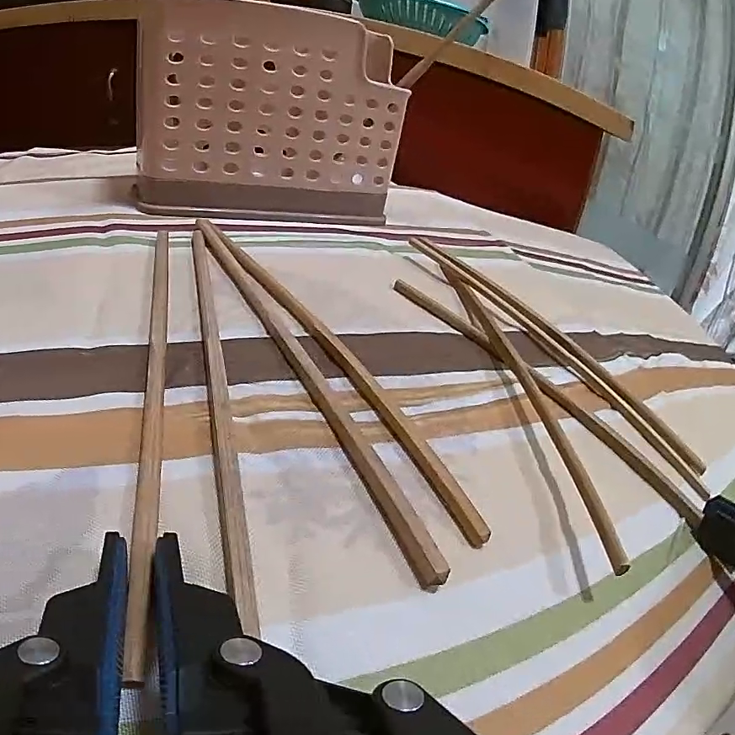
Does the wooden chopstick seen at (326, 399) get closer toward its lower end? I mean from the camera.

Yes.

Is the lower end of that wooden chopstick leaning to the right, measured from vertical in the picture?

Yes.

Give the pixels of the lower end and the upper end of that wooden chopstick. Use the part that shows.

(438, 586) and (196, 222)

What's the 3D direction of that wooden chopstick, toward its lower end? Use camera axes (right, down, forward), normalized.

x=0.49, y=0.60, z=-0.63

